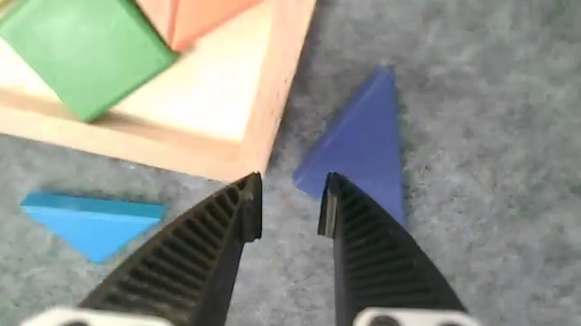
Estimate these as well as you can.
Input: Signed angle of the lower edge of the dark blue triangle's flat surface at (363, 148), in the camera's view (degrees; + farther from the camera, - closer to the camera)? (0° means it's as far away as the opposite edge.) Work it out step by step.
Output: Normal (right, down, forward): [0.04, 0.55, -0.84]
Result: 32
